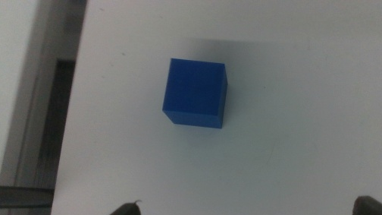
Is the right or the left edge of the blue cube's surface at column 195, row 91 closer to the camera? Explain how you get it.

Normal (right, down, forward): (-0.19, -0.28, -0.94)
Result: right

